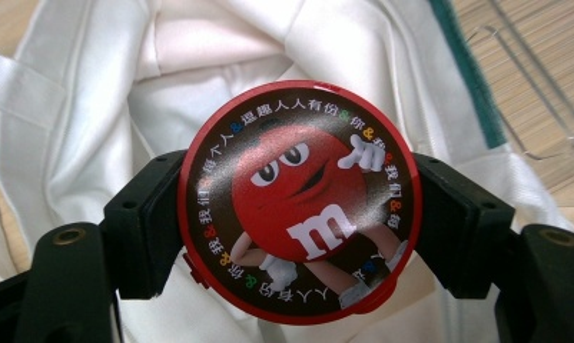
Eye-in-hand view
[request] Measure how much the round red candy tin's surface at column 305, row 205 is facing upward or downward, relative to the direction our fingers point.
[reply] upward by 21 deg
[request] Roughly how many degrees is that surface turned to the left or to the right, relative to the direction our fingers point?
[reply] 0 deg
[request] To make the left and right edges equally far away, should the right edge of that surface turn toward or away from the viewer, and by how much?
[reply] turn it toward the viewer by 6 deg
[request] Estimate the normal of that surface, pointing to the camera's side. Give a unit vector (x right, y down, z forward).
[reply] [0.04, -0.06, -1.00]
